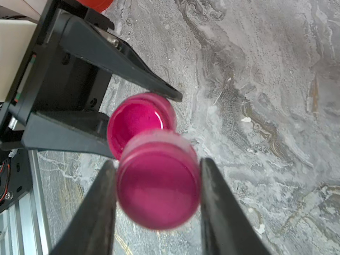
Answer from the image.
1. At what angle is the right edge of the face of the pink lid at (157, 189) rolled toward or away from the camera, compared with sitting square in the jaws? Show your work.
Normal (right, down, forward): (-0.04, 0.34, -0.94)
Line between the fingertips: (1.00, 0.00, 0.03)
Result: Toward by 4°
